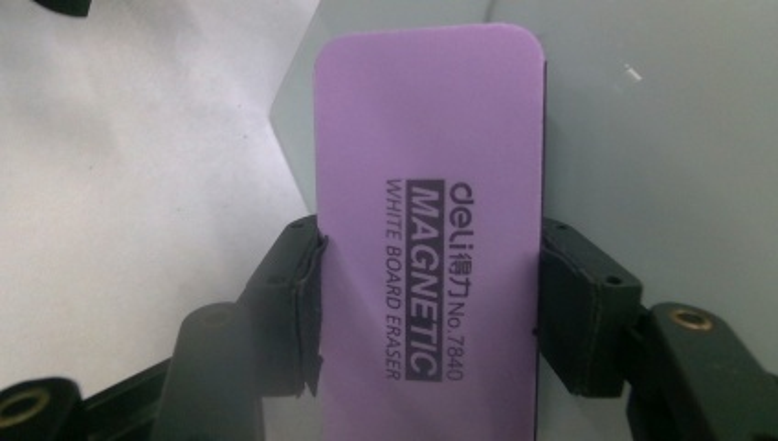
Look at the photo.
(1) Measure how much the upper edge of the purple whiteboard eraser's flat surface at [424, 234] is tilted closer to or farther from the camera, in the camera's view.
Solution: 5 degrees closer to the camera
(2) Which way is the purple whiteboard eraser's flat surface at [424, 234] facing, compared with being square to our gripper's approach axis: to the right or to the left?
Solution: to the left
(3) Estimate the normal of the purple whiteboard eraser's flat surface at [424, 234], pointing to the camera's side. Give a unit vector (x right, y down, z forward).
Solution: x=-0.16, y=0.05, z=-0.99
